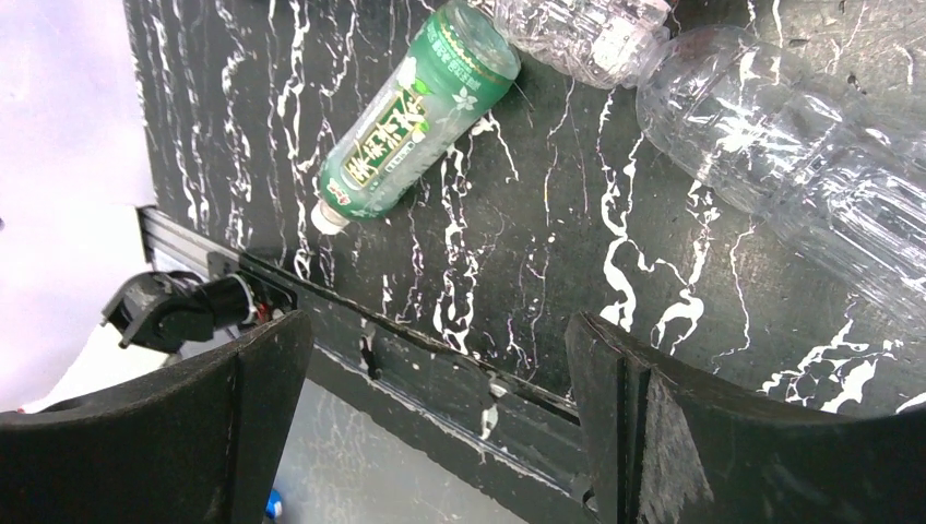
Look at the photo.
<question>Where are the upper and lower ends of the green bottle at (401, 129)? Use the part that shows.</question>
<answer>(492, 23) and (317, 229)</answer>
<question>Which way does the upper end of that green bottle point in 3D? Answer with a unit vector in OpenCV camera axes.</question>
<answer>[0.62, -0.46, -0.63]</answer>
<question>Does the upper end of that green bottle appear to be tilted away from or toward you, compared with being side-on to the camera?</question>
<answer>toward</answer>
